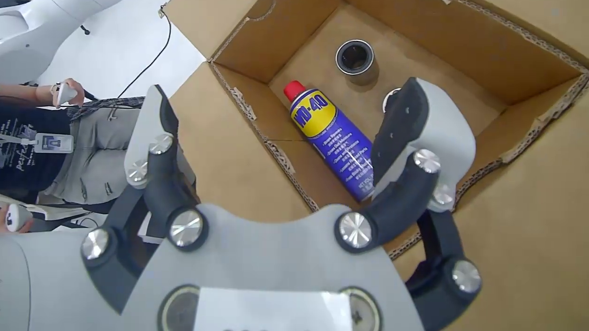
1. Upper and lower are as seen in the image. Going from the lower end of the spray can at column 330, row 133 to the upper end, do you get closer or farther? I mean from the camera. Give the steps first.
Ends: upper column 290, row 82; lower column 375, row 192
Axis, lower to upper (right, down, forward): [-0.54, -0.82, 0.19]
Result: farther
